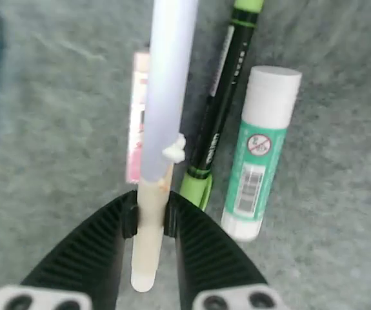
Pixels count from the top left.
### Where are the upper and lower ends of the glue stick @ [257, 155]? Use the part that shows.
[276, 66] and [239, 241]

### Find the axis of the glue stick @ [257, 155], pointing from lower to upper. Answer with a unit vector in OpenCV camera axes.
(0.08, -0.89, -0.45)

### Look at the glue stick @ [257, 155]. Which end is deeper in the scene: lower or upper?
the lower end

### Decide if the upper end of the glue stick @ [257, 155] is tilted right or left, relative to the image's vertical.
right

